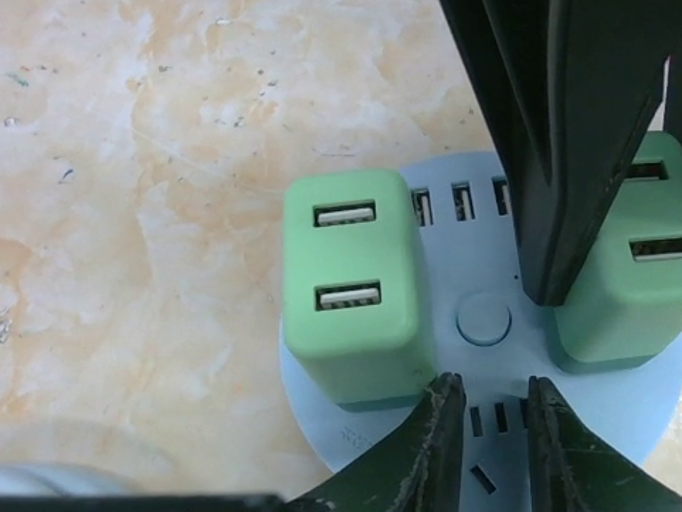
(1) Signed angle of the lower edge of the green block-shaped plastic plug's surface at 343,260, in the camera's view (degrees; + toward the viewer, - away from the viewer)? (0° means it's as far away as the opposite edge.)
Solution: 26
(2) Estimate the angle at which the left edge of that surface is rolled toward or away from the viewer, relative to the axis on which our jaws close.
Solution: 1° toward.
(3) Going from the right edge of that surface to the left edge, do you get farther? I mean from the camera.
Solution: Yes.
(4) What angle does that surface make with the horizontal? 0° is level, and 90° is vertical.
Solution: 2°.
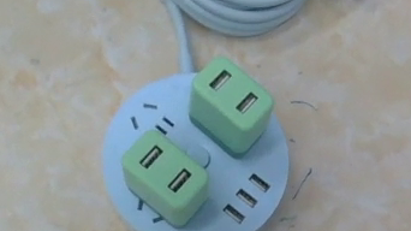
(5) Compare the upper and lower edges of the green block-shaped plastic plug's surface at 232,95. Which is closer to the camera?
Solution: Lower.
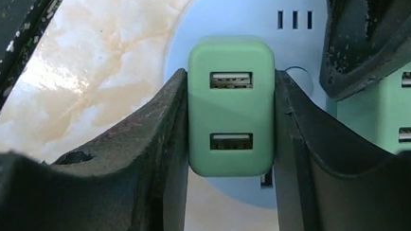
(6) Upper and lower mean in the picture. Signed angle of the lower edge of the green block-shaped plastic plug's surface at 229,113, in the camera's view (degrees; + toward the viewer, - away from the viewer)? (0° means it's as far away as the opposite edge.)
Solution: -12
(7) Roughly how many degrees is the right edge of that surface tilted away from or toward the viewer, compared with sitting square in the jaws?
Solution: 4° away.
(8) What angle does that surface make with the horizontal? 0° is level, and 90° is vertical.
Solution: 11°.
